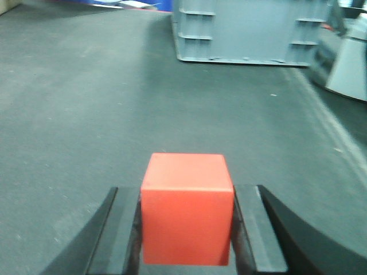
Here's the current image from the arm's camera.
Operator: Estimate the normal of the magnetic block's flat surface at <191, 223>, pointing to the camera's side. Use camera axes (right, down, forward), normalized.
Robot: x=-0.01, y=0.36, z=-0.93
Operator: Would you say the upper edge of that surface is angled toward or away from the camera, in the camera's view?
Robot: Toward
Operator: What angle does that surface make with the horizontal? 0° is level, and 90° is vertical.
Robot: 74°
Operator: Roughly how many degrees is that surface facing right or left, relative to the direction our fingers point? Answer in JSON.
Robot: {"direction": "left", "degrees": 1}
